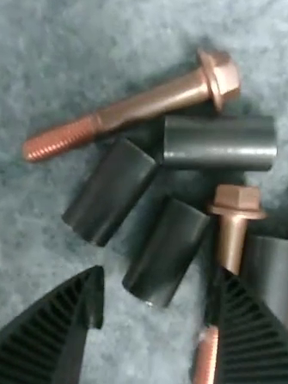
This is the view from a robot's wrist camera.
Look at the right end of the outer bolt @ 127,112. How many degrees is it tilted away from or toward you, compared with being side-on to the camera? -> toward by 8 degrees
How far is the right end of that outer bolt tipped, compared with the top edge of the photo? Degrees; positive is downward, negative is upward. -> -21
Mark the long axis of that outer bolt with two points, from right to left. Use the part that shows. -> 237,70 and 21,152
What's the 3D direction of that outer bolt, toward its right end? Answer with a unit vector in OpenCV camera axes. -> [0.94, -0.31, -0.16]
